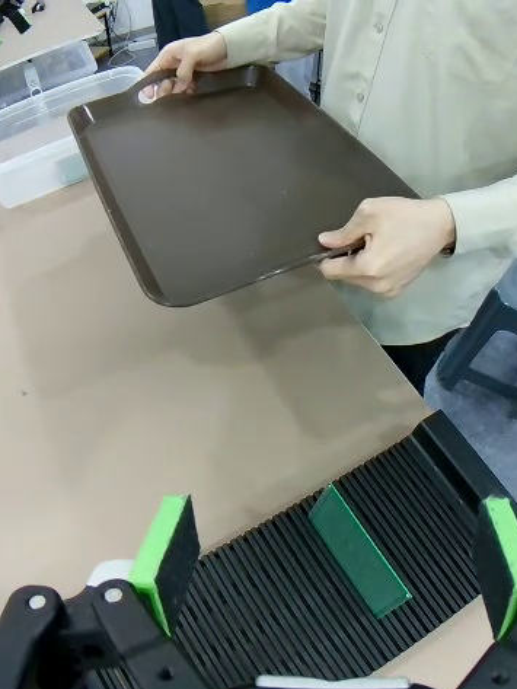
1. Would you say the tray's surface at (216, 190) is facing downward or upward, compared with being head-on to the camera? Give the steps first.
Normal (right, down, forward): (0.01, -0.58, -0.81)
Result: Up.
